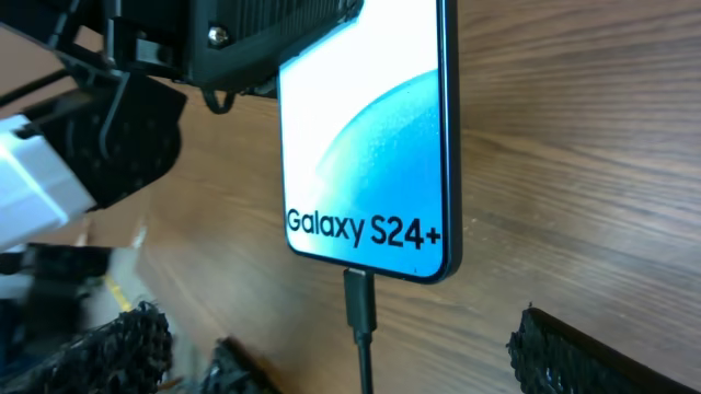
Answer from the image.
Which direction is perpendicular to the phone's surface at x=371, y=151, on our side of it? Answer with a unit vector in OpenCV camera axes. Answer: (-0.70, 0.07, -0.72)
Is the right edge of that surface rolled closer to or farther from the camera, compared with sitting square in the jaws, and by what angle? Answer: 44 degrees closer
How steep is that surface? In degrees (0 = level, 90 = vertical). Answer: 14 degrees
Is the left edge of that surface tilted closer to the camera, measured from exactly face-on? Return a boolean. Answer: false
